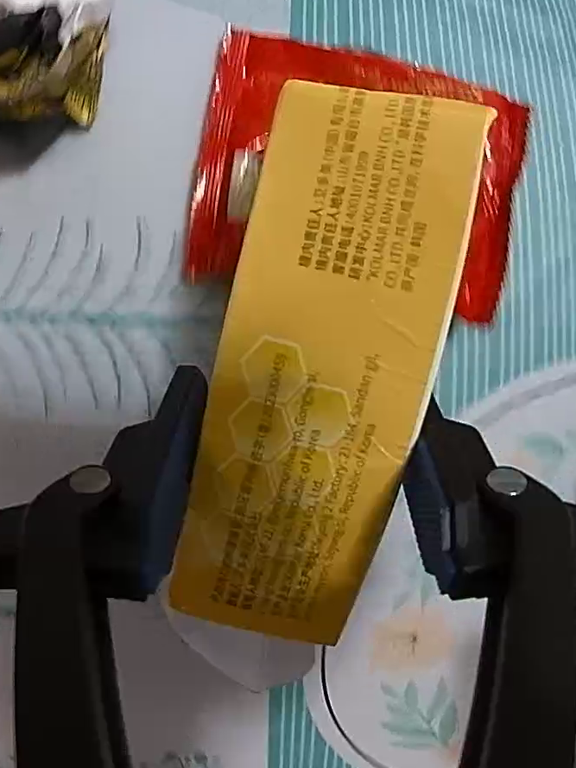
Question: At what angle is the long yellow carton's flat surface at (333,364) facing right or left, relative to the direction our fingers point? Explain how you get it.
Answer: Normal (right, down, forward): x=-0.19, y=0.17, z=-0.97
Fingers: x=-0.01, y=-0.50, z=0.87
Result: left by 12 degrees

